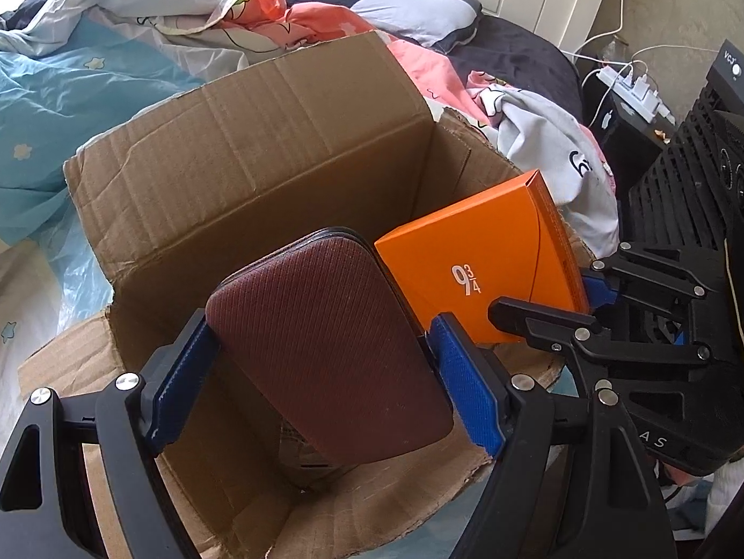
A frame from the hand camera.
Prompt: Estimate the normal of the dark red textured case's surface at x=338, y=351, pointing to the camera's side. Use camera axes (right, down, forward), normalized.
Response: (0.11, 0.39, -0.91)

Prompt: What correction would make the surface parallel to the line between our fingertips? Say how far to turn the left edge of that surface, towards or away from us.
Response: Turn it towards us by 2°

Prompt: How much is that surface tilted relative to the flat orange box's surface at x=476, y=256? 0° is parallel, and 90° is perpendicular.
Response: 46°

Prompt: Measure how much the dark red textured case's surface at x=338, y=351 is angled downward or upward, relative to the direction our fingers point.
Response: Upward by 1°

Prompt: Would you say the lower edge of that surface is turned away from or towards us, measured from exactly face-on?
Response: Away from us

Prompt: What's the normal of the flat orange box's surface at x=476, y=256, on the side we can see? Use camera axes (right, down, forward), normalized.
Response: (-0.58, 0.56, -0.59)

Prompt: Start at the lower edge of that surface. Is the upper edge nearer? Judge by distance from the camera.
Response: Yep

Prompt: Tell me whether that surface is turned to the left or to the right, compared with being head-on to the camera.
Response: To the left

